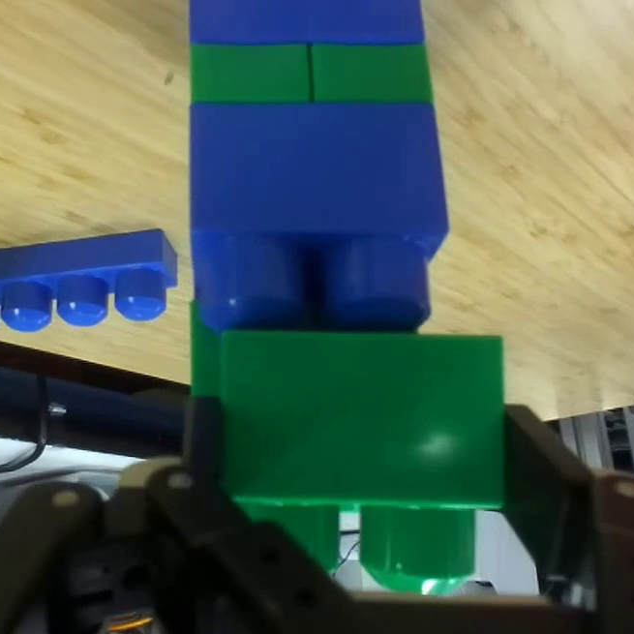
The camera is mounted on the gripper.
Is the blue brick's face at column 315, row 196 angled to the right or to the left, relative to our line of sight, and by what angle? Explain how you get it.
Normal (right, down, forward): [0.04, -0.32, -0.95]
Result: Right by 2°
